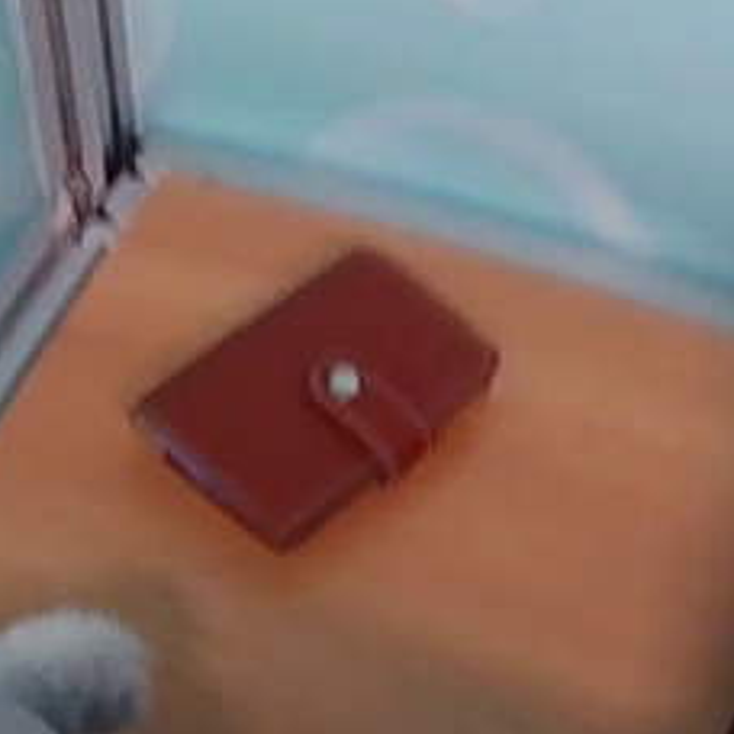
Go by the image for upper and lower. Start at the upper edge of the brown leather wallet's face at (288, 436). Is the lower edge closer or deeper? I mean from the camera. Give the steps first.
Normal (right, down, forward): (0.04, -0.60, -0.80)
Result: Closer.

